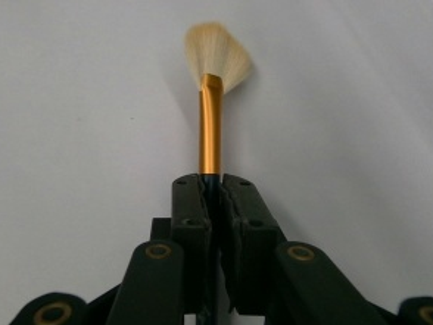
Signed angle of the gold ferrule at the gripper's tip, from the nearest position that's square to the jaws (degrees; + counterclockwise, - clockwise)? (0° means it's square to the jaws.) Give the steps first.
Ends: upper (211, 74); lower (210, 172)
Axis, lower to upper (right, down, forward): x=0.01, y=-1.00, z=0.00
Fingers: x=-0.12, y=-0.27, z=0.96
Result: 0
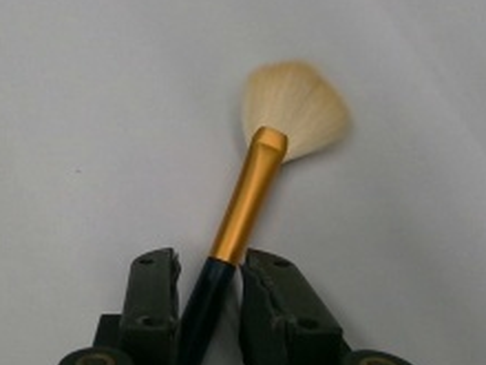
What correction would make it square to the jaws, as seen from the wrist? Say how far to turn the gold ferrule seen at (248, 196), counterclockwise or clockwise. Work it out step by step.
Ends: upper (274, 130); lower (223, 260)
Axis, lower to upper (right, down, forward): x=0.34, y=-0.89, z=0.29
Fingers: x=-0.17, y=-0.17, z=0.97
Result: Turn it 24° counterclockwise
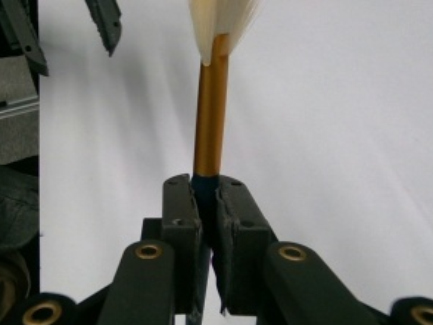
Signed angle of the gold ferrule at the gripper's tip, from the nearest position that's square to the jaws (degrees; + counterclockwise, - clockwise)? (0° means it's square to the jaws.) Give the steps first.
Ends: lower (206, 176); upper (219, 34)
Axis, upper to lower (right, down, forward): x=-0.10, y=0.94, z=0.33
Fingers: x=-0.14, y=-0.27, z=0.95
Result: -2
